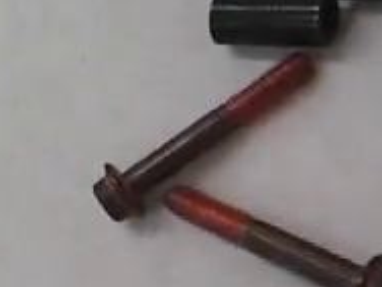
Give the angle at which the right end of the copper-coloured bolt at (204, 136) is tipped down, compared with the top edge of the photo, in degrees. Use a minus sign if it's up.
-35
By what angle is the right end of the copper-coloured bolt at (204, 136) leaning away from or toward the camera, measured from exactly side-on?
5° toward the camera
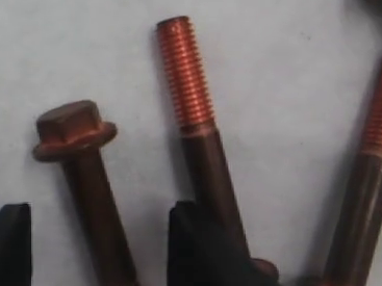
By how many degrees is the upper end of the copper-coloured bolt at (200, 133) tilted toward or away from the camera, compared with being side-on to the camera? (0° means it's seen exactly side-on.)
7° toward the camera
